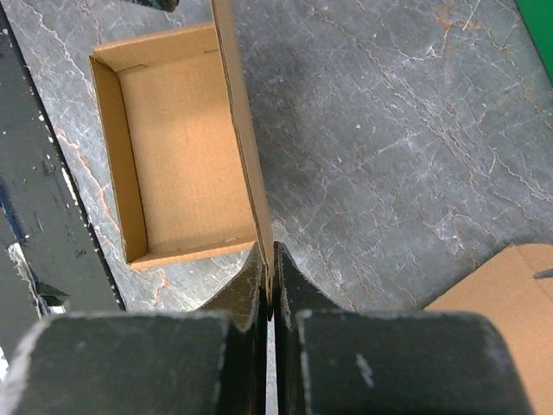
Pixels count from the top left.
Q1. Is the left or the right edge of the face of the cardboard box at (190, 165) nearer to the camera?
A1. Right.

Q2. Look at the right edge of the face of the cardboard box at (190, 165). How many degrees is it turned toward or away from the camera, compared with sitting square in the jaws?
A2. 6 degrees toward.

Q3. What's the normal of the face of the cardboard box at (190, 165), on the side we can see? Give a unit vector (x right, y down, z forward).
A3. (-0.09, 0.01, -1.00)

